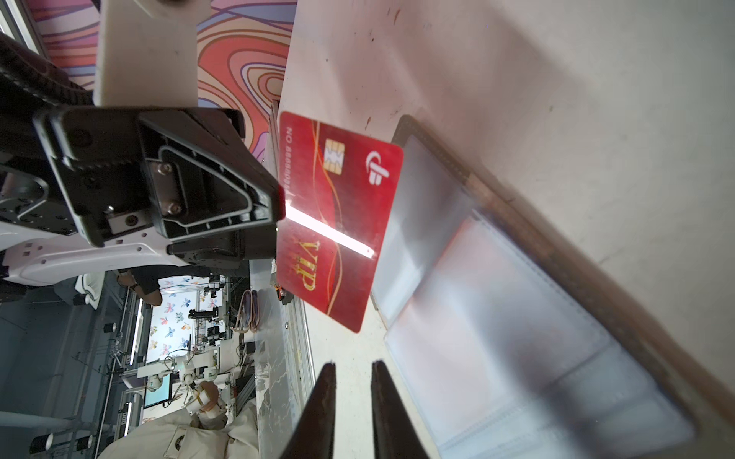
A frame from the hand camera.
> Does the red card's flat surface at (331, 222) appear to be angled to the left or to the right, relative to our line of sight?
left
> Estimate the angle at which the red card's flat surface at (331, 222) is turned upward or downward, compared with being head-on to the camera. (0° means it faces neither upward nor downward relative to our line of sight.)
23 degrees down
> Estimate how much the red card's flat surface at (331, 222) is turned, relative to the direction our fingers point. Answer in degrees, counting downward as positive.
-3
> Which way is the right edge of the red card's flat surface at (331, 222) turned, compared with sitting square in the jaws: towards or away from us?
towards
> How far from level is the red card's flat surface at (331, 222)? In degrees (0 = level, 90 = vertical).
39 degrees
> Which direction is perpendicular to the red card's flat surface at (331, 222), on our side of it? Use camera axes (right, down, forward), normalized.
(-0.42, 0.36, -0.83)
